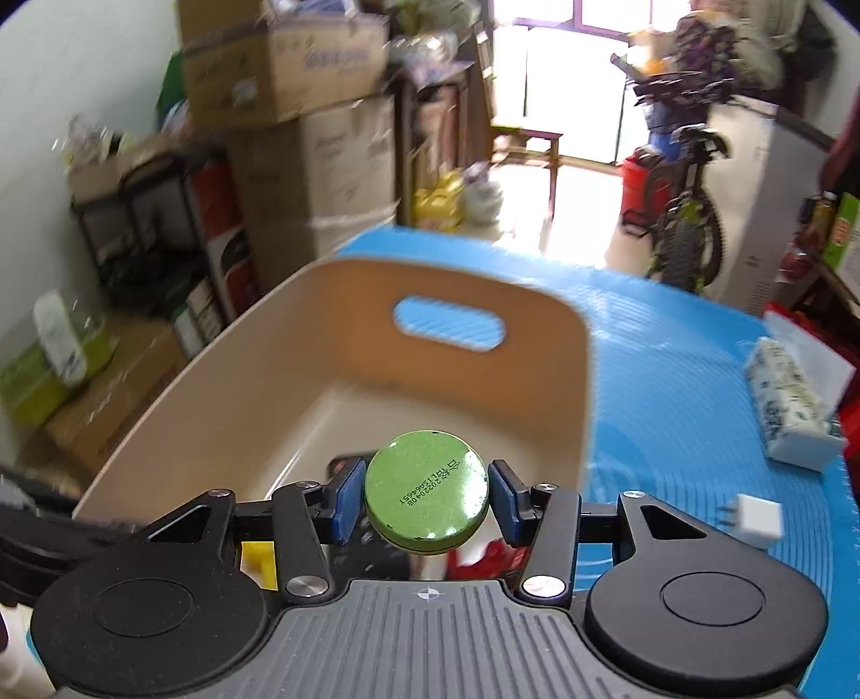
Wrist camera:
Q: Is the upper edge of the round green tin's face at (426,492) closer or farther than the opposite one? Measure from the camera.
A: Farther.
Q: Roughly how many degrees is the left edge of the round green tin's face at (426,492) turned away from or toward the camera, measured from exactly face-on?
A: Away by 2 deg.
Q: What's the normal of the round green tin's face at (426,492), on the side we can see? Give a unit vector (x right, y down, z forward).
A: x=-0.02, y=-0.73, z=-0.68
